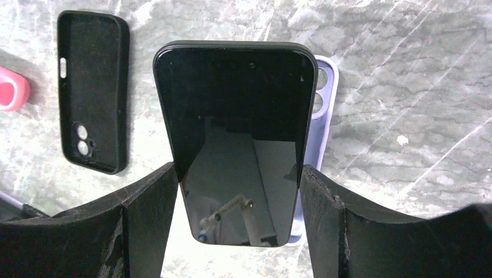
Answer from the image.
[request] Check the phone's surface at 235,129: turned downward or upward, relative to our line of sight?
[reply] Down
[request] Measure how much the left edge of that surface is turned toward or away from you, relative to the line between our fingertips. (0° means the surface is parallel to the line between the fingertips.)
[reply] Away by 3 degrees
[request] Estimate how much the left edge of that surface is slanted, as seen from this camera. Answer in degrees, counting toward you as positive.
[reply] -7
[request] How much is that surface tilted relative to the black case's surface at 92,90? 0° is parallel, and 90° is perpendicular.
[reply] 24 degrees
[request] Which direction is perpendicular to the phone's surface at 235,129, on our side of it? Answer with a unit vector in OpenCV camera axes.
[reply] (-0.07, 0.52, -0.85)
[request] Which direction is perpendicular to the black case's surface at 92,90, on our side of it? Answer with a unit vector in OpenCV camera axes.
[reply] (-0.32, 0.20, -0.93)
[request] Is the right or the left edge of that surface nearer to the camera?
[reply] Right
